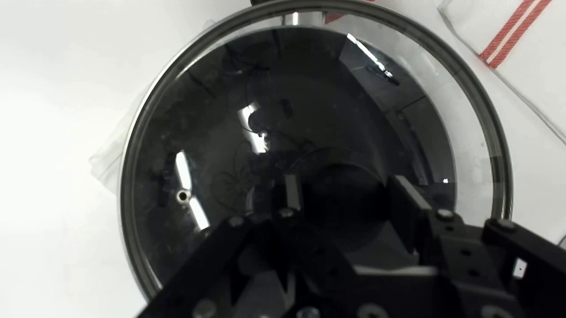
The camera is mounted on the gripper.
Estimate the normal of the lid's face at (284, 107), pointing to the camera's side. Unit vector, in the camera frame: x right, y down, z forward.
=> (0.08, -0.02, -1.00)
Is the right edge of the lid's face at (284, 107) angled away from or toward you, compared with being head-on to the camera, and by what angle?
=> 5° away
